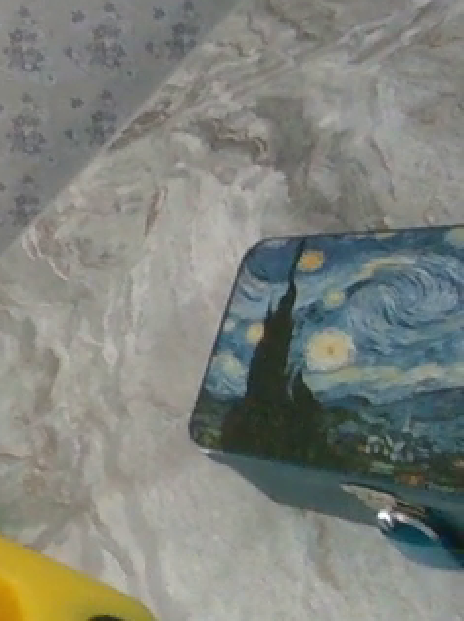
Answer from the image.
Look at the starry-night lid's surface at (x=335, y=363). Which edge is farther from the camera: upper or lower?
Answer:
Upper
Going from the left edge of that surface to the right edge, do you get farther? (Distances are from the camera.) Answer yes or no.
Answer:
No
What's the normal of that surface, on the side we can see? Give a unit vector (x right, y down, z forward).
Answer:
x=-0.48, y=-0.48, z=-0.73
